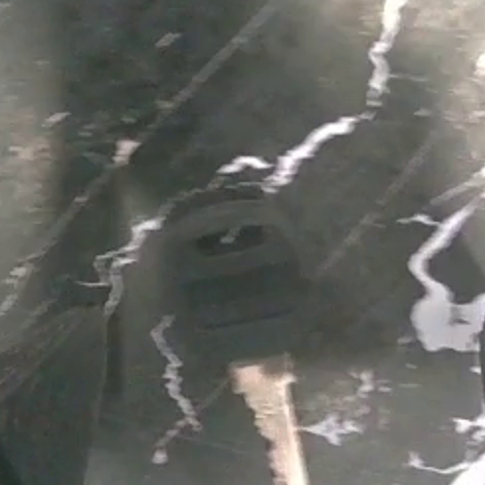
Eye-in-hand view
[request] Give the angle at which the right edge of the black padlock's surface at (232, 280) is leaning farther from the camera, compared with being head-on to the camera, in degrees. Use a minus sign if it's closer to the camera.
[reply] -1
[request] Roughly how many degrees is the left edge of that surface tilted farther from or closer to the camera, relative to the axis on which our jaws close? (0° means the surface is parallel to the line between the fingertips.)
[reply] closer to the camera by 2°
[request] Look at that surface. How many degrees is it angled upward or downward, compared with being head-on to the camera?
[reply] downward by 21°
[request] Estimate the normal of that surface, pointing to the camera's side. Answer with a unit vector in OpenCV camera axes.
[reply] (-0.01, 0.32, -0.95)
